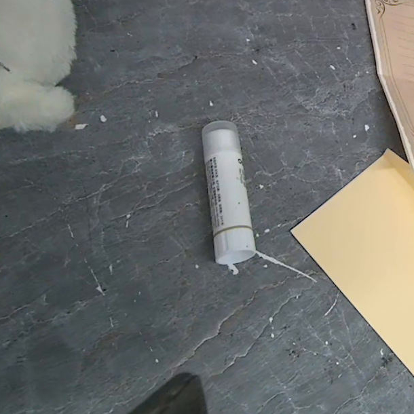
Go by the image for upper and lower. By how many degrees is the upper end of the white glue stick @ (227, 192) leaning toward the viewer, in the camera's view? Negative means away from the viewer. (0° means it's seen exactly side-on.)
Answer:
-25
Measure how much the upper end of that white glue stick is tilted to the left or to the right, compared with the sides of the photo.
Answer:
7° left.
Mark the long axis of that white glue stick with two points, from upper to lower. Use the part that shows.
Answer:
(219, 121) and (235, 265)
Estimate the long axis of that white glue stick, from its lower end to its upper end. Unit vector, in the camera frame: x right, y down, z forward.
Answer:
x=-0.11, y=-0.91, z=0.40
